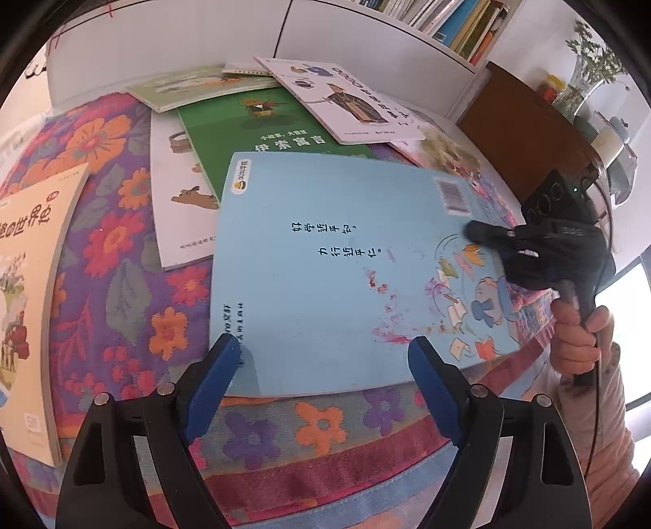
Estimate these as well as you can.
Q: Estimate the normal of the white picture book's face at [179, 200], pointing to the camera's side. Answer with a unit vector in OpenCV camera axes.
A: (0.30, -0.47, -0.83)
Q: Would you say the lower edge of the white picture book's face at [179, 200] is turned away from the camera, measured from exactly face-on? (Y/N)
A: N
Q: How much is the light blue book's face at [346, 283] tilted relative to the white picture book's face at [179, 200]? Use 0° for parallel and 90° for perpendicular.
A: 6°
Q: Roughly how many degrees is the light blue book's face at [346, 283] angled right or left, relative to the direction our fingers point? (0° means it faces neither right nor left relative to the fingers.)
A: Right by 16°
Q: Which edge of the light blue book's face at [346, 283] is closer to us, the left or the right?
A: Left
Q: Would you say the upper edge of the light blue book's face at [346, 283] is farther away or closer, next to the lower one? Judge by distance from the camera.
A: Farther away
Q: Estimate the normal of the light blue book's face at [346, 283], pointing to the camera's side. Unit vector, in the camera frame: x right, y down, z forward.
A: (0.24, -0.42, -0.88)
